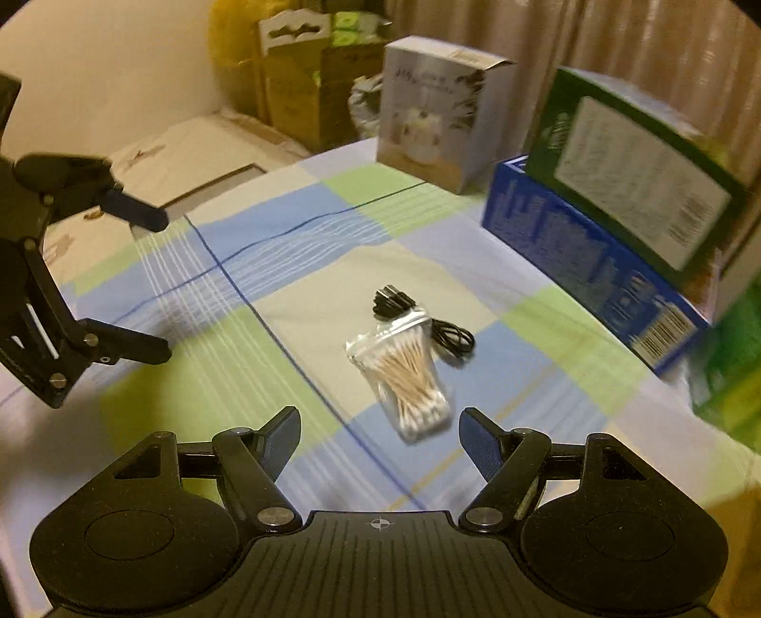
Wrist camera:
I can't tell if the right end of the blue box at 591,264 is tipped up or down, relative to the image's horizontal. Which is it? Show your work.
Ends: right 686,355; left 483,186
Result: Down.
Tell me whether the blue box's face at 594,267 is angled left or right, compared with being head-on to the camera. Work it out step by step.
Normal (right, down, forward): (-0.76, 0.44, -0.48)
Result: Left.
